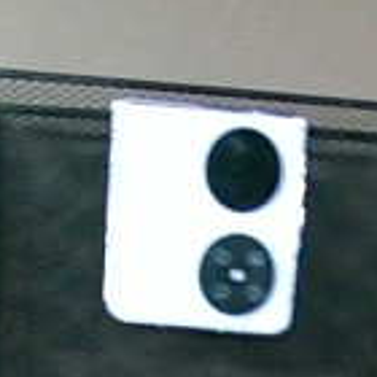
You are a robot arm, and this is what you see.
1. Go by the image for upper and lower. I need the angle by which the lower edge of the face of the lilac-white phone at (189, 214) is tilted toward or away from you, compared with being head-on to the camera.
7 deg toward me.
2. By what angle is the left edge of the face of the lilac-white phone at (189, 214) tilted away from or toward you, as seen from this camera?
5 deg away from me.
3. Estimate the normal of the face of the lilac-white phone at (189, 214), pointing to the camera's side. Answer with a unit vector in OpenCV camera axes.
(-0.09, -0.15, -0.98)
